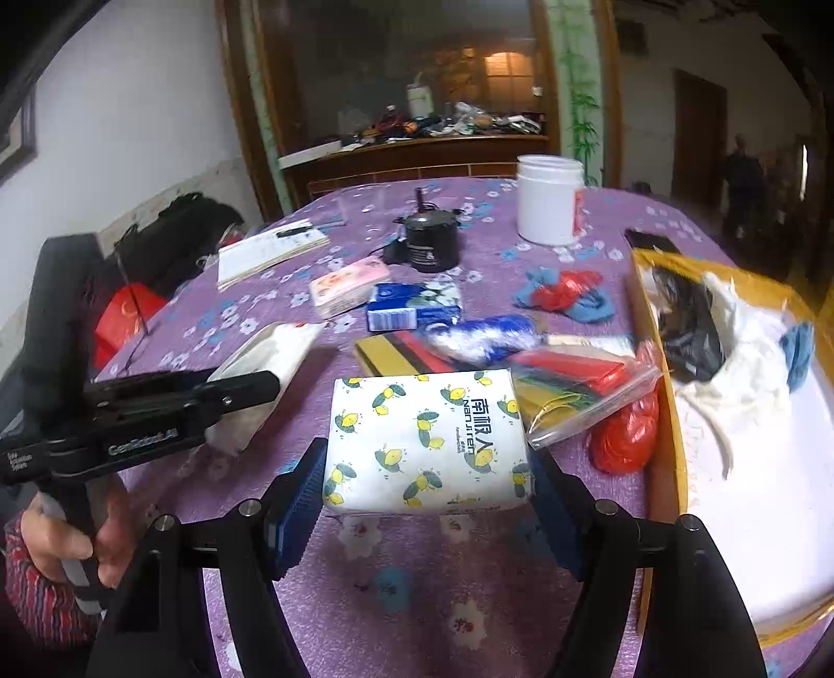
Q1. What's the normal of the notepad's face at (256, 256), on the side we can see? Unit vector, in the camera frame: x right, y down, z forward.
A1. (-0.08, -0.77, -0.64)

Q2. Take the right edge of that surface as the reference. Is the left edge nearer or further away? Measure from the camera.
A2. further away

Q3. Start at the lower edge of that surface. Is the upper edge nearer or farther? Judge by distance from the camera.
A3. farther

